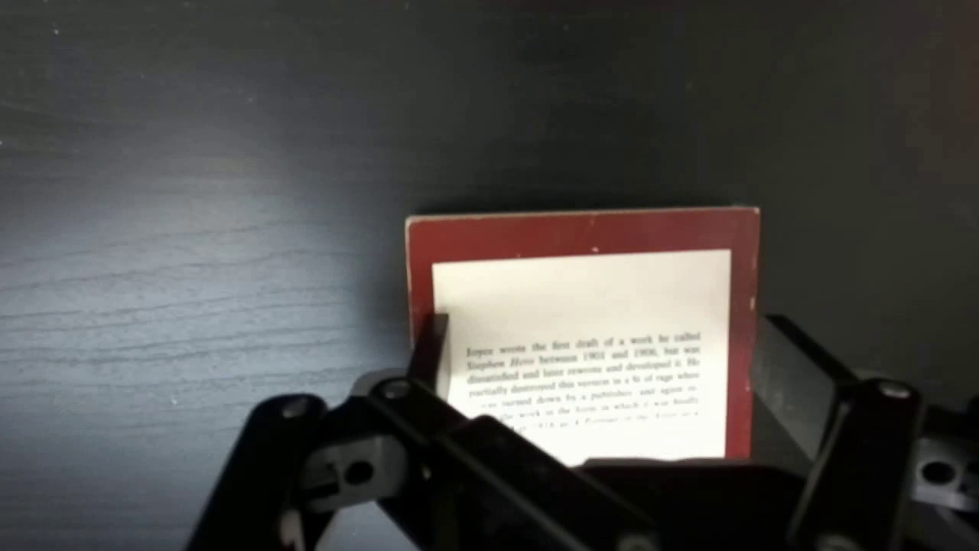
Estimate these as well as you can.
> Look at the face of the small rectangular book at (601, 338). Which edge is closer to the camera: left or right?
The left edge.
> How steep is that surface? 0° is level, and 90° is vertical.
2°.
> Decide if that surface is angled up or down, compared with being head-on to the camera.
Down.
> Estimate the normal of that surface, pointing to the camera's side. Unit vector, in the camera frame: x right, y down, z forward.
[0.12, 0.13, -0.98]
